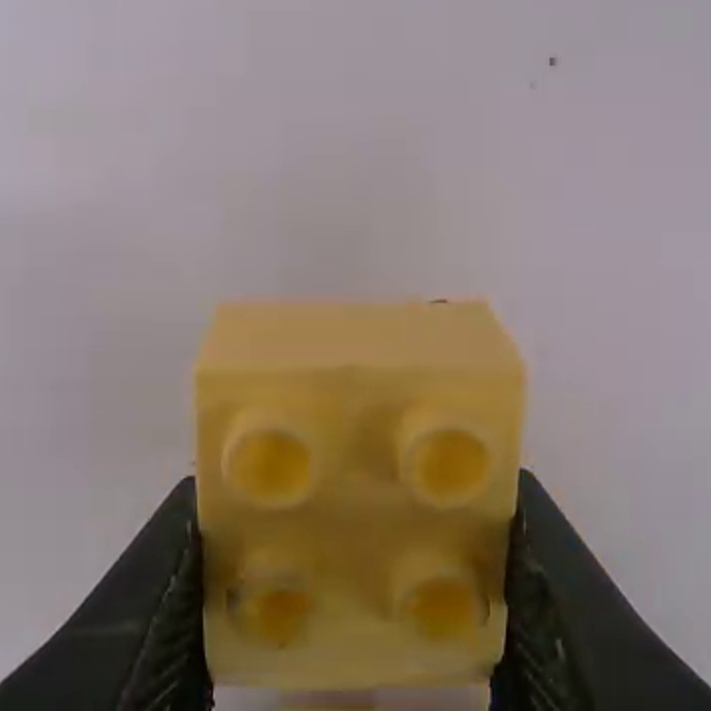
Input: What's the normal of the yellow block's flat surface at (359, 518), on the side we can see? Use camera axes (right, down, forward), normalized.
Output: x=0.00, y=0.29, z=-0.96
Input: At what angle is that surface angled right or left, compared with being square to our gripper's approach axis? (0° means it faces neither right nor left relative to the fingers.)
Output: 2 deg left
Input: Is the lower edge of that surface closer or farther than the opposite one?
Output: farther
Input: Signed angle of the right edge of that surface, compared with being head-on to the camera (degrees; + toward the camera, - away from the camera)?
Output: 0
